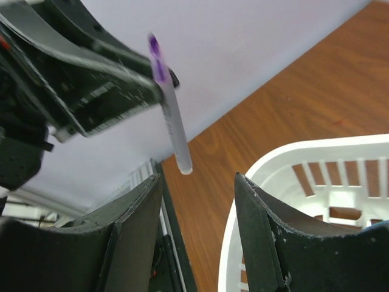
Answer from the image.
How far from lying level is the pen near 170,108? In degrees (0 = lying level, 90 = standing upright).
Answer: 63 degrees.
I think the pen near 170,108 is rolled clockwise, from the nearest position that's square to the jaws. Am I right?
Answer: No.
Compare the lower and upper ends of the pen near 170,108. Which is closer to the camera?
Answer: The upper end.
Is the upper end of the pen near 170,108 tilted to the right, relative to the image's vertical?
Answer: No.
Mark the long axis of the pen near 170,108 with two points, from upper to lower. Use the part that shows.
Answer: 151,34 and 188,174
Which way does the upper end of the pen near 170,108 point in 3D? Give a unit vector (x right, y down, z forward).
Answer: x=-0.17, y=-0.78, z=-0.60
